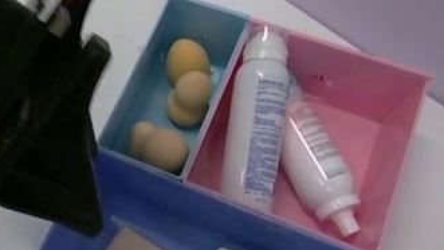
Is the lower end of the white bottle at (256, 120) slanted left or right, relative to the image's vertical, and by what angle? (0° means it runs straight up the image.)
Left by 9 degrees
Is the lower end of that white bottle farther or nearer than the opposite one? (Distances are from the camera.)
Nearer
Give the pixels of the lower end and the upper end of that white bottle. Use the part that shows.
(242, 208) and (270, 27)
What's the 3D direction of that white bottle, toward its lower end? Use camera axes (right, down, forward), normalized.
(-0.13, 0.96, -0.23)
